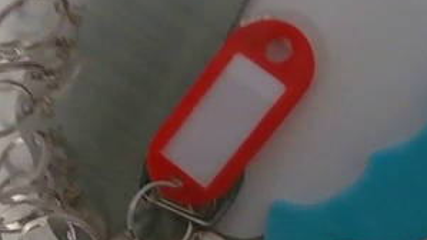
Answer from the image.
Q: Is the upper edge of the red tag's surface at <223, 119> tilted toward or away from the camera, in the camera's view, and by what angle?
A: 7° away
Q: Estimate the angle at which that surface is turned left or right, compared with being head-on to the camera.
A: 2° left
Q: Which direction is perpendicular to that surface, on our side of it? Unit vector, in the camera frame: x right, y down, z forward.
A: (-0.05, -0.12, -0.99)
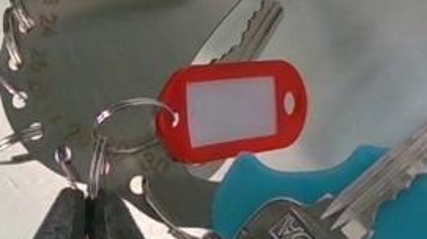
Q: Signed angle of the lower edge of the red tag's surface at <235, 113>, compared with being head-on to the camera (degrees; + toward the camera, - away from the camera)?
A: -2
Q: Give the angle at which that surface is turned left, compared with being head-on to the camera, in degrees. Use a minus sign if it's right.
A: -18
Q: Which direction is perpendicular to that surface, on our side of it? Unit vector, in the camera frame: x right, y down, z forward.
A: (0.28, 0.04, -0.96)
